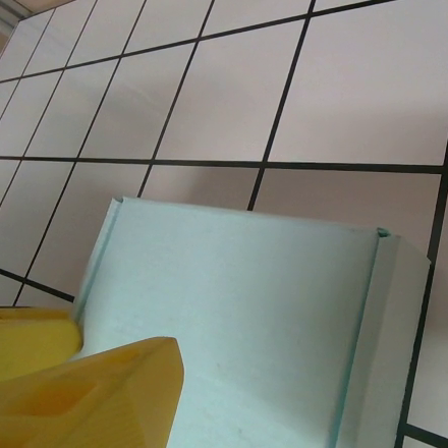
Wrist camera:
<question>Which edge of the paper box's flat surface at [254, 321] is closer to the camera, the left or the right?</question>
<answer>The right edge</answer>
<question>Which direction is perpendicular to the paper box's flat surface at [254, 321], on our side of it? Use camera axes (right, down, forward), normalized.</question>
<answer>[-0.67, -0.29, -0.69]</answer>
